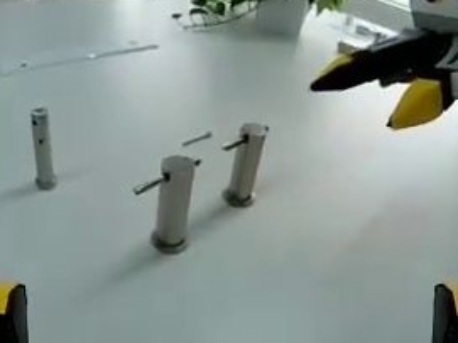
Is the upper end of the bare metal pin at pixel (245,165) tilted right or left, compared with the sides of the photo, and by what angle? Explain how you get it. Ends: upper (253,123); lower (237,207)
Result: Right by 11 degrees.
